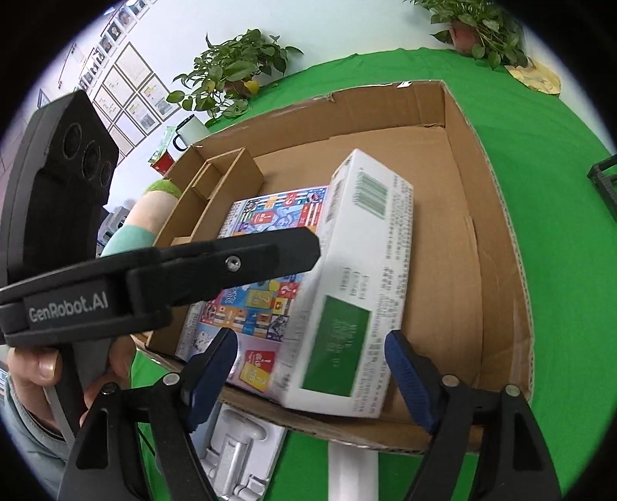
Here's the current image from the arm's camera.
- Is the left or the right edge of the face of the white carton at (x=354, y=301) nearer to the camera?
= the left edge
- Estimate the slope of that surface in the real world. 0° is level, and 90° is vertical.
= 42 degrees
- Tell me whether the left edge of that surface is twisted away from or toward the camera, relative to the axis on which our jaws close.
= toward the camera
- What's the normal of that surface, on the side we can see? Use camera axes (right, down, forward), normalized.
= (0.31, -0.31, -0.90)
